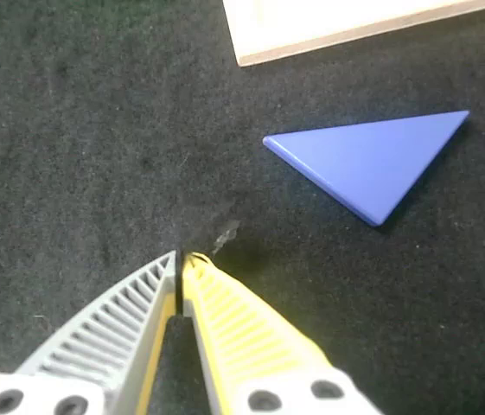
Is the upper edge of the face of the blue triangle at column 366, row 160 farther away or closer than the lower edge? farther away
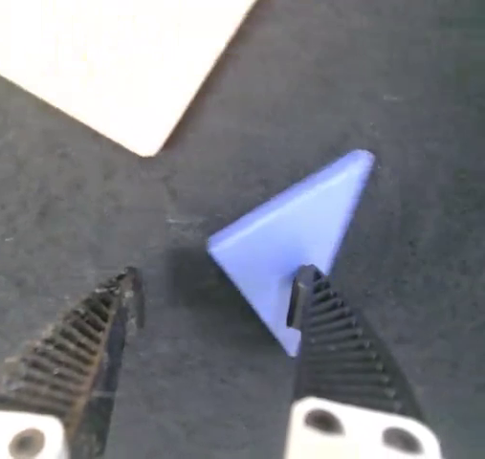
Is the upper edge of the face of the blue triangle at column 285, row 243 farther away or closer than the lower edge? closer
